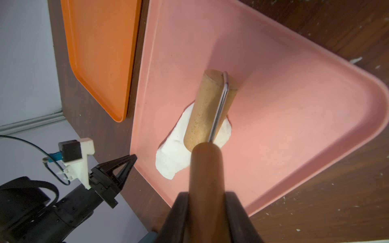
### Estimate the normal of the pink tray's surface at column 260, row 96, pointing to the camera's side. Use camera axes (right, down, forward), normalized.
(-0.53, 0.35, -0.77)

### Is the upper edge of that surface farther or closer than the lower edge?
closer

